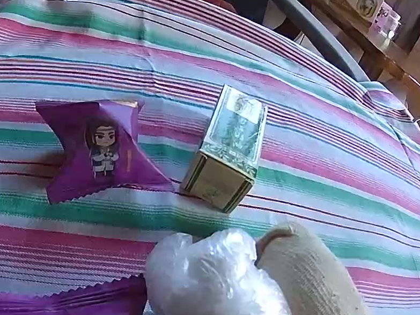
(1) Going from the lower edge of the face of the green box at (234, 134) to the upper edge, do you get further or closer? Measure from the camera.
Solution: Further
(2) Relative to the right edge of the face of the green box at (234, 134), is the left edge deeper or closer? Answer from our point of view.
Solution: Closer
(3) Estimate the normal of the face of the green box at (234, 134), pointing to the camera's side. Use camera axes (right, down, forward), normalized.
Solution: (0.35, -0.65, -0.67)
